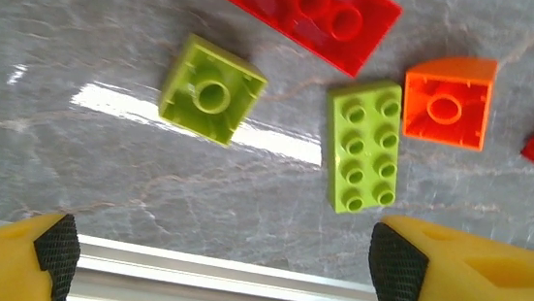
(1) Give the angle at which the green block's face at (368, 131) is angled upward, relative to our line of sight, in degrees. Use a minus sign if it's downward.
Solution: -29
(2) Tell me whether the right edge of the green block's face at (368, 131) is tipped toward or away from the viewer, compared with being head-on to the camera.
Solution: away
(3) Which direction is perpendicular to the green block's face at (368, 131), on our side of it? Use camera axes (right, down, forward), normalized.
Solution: [0.23, 0.48, -0.85]
